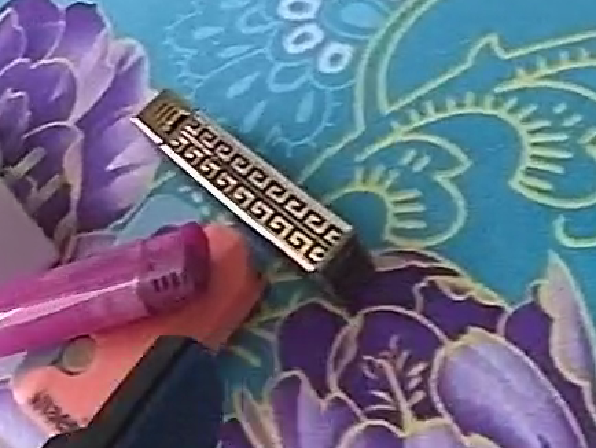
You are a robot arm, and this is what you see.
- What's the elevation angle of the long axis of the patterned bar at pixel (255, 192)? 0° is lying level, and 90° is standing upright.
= 1°
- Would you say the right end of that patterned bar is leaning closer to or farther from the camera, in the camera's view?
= closer to the camera
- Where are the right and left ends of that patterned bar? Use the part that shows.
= (364, 283) and (150, 98)
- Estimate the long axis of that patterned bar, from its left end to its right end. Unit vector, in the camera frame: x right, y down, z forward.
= (0.64, 0.53, -0.56)
